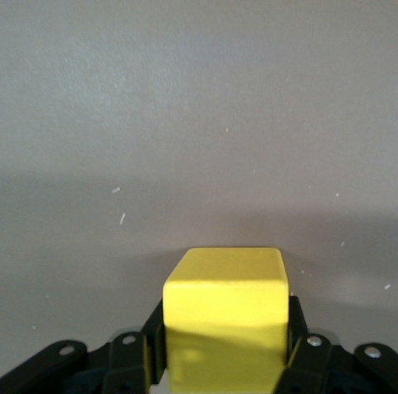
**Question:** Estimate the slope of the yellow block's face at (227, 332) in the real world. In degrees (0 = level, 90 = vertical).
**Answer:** 4°

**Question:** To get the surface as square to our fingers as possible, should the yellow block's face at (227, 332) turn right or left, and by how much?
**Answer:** 0°

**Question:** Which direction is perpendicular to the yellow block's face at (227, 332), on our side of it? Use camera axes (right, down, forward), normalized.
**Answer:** [-0.17, 0.07, -0.98]

